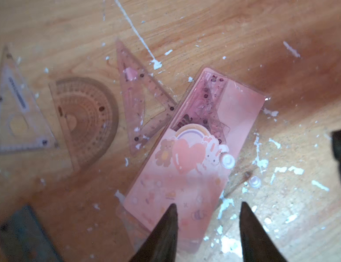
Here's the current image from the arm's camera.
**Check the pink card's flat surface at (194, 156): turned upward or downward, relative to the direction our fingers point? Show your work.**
Normal (right, down, forward): (-0.16, -0.20, -0.97)
Fingers: (0.21, -0.47, 0.86)
Result: upward

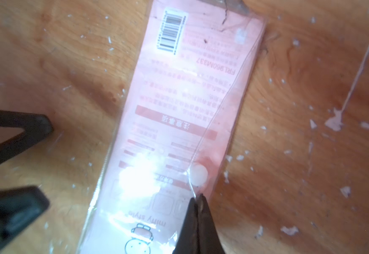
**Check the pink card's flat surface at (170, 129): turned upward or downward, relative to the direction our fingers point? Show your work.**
Normal (right, down, forward): (-0.18, 0.02, -0.98)
Fingers: (0.10, -0.46, 0.88)
Result: upward

